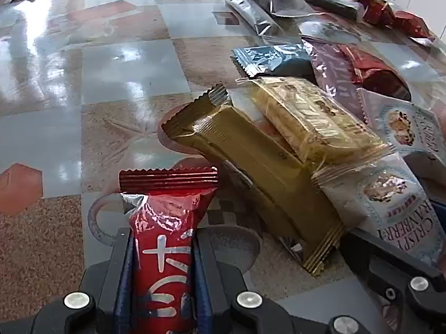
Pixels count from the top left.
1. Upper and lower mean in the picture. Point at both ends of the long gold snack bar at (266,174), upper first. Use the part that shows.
(189,97) and (338,255)
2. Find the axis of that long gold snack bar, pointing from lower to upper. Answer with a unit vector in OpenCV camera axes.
[-0.68, -0.72, 0.14]
